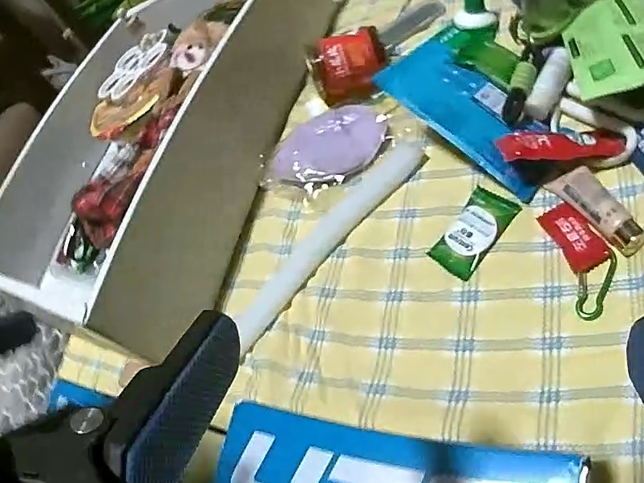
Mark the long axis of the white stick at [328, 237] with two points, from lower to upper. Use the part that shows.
[232, 342] and [426, 132]
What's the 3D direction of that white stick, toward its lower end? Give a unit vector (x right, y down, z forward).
x=-0.68, y=0.73, z=0.00
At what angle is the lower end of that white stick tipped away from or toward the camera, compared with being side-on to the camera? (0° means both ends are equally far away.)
toward by 1 deg
